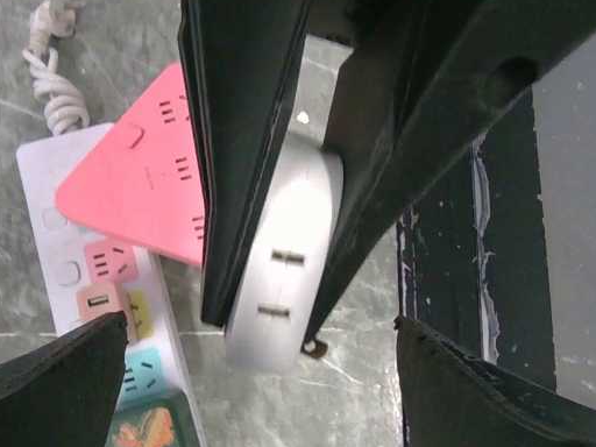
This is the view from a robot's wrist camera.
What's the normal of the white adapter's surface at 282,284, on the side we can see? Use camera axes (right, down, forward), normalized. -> (0.14, 0.25, -0.96)
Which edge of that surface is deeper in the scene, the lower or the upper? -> Lower
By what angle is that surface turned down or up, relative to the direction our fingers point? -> 31° up
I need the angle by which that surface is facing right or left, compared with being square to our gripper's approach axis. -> 8° right
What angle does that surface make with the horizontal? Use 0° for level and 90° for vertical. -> 27°
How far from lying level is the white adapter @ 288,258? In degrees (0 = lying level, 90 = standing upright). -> 21°
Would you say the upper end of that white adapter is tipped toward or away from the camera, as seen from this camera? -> Toward
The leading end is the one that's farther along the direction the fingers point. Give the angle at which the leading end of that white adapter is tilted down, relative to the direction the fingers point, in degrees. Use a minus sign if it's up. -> -54
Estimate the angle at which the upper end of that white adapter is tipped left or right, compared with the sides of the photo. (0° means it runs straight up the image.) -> 17° right
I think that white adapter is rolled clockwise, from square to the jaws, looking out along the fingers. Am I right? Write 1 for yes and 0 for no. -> 1
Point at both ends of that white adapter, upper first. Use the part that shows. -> 324,142 and 252,372
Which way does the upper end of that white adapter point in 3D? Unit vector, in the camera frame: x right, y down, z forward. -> (0.29, -0.94, -0.16)
